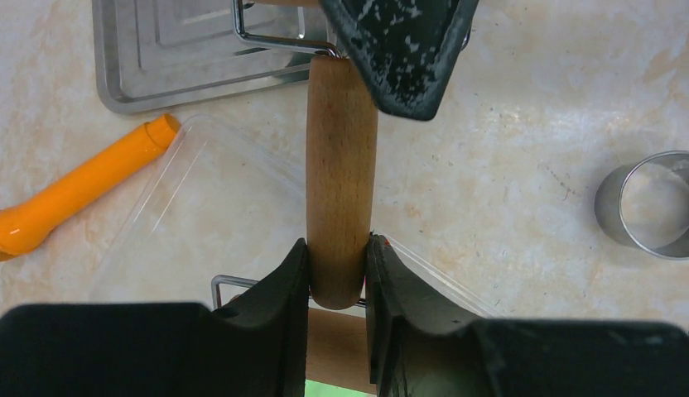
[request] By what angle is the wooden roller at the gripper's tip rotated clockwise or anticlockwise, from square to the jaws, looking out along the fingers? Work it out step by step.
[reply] Ends: upper column 340, row 56; lower column 337, row 308
Axis, lower to upper (right, down, forward): x=0.02, y=-0.93, z=-0.38
Fingers: x=0.00, y=-0.76, z=0.65
Result: Clockwise by 1°.
